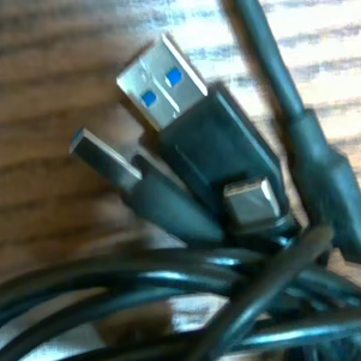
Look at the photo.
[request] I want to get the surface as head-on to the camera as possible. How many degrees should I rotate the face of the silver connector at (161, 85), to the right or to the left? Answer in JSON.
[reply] {"turn": "left", "degrees": 4}
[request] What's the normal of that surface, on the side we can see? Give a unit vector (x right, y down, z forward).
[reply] (0.11, 0.16, -0.98)
